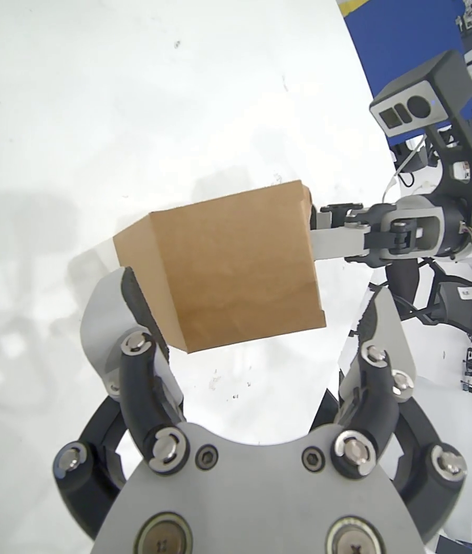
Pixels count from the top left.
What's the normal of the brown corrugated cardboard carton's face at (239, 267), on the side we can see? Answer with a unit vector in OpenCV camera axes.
x=-0.05, y=0.17, z=-0.98
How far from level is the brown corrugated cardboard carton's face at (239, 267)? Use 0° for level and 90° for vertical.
43°
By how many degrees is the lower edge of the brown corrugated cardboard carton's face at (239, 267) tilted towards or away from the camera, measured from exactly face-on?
8° away from the camera
